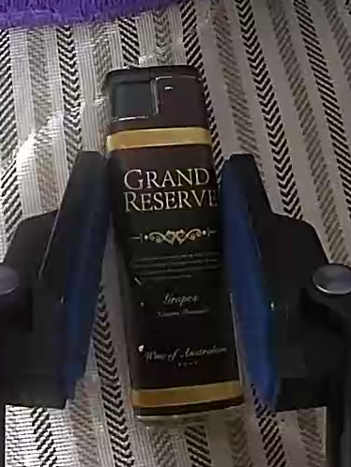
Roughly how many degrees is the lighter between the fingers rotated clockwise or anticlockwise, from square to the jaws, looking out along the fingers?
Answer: 7° anticlockwise
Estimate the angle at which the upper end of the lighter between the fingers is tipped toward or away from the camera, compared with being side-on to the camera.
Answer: 5° away
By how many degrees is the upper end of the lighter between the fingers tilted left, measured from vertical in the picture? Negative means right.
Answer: 6
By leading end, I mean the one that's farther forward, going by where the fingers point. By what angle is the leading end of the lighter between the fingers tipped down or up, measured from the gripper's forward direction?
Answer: 48° up
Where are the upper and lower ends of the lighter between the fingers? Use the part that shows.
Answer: 151,66 and 188,419
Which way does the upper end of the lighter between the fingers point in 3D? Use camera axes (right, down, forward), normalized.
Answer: (-0.10, -0.99, 0.10)
